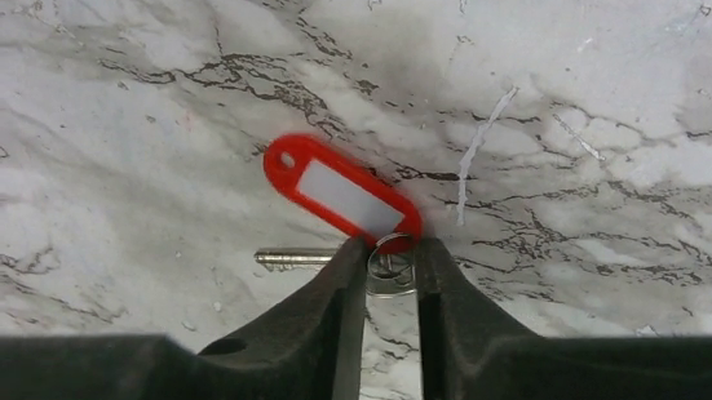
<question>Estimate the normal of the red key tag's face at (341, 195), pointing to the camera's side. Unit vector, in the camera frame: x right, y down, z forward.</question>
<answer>[-0.23, 0.50, -0.84]</answer>
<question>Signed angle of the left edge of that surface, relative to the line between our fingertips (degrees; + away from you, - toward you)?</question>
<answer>9</answer>
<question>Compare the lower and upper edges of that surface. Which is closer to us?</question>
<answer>The upper edge</answer>
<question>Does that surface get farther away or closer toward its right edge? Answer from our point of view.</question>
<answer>Closer</answer>
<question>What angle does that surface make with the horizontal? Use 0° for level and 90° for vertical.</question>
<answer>2 degrees</answer>
